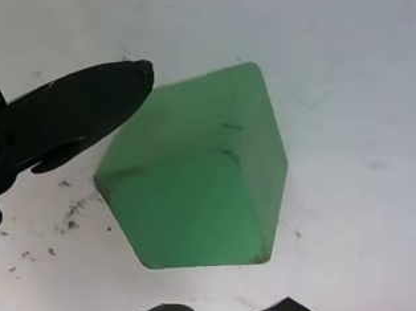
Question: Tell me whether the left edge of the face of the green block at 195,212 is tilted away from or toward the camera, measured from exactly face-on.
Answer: away

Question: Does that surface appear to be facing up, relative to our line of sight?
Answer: nope

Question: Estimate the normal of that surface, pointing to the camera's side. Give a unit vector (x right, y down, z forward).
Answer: [-0.19, 0.55, -0.81]

